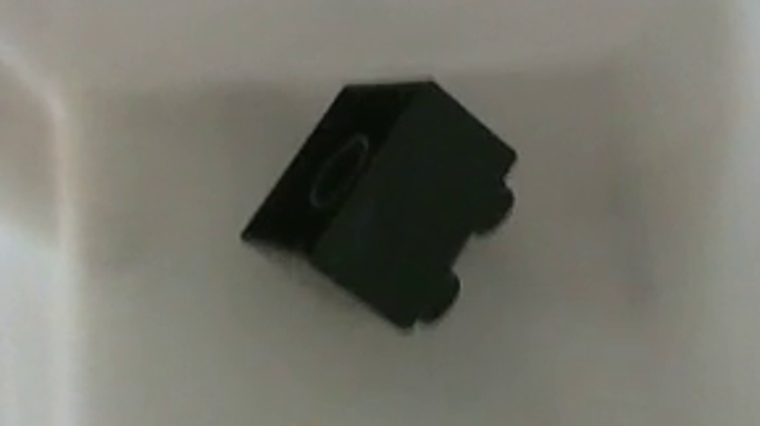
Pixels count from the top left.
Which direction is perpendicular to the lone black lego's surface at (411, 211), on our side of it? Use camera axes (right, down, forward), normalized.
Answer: (0.18, 0.08, -0.98)
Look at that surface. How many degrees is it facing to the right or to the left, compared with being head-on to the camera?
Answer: right by 12 degrees
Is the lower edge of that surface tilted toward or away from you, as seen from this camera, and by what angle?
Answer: away by 4 degrees
